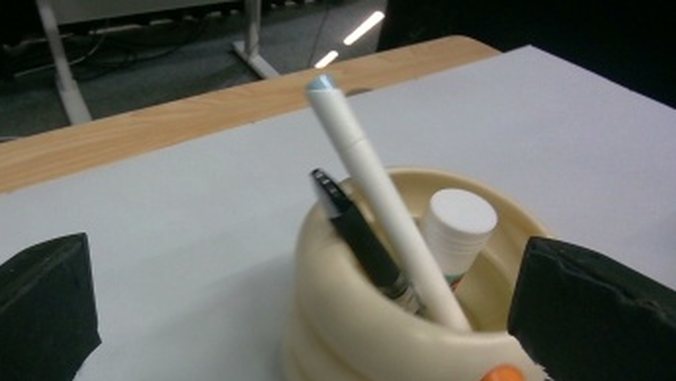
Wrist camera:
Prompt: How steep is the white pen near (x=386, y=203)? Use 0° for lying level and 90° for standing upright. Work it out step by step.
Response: Ends: upper (x=317, y=77); lower (x=457, y=335)
Axis, lower to upper (right, down, forward): x=-0.48, y=-0.88, z=0.00
Up: x=0.17, y=-0.75, z=-0.63
Result: 35°

